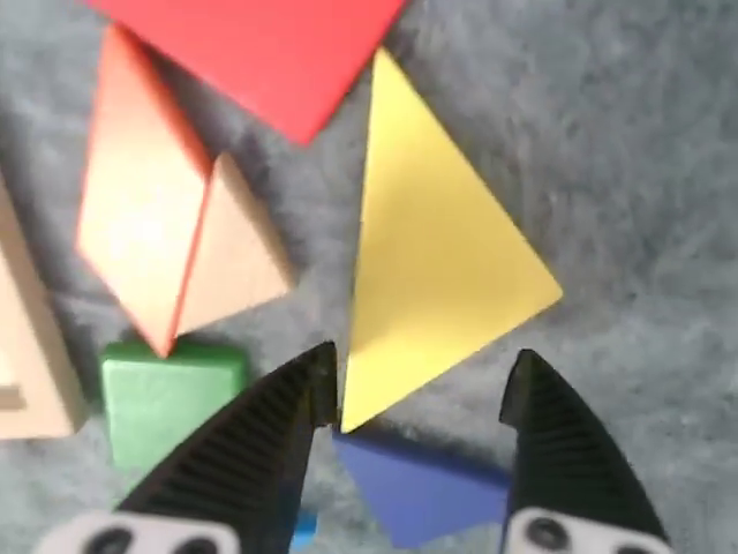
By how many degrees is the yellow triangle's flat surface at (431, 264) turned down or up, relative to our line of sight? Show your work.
Normal (right, down, forward): (-0.03, 0.40, -0.91)
Result: 23° down
